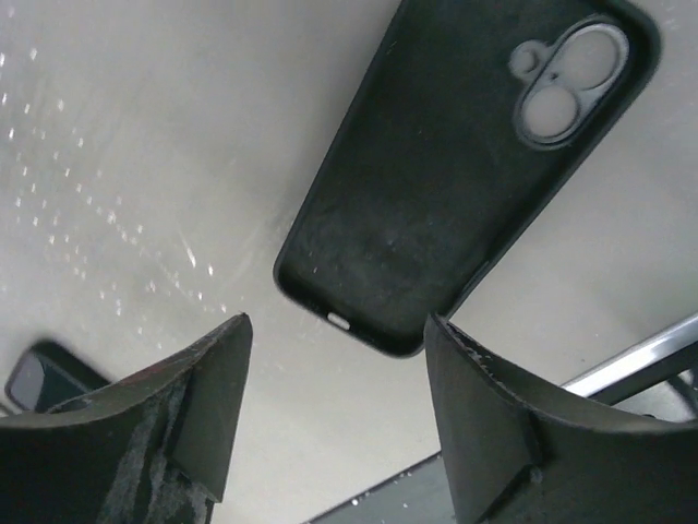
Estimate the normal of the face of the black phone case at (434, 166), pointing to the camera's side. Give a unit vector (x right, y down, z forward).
(-0.21, 0.48, -0.85)
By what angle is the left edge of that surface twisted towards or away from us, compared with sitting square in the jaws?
13° away
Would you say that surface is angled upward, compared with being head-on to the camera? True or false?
false
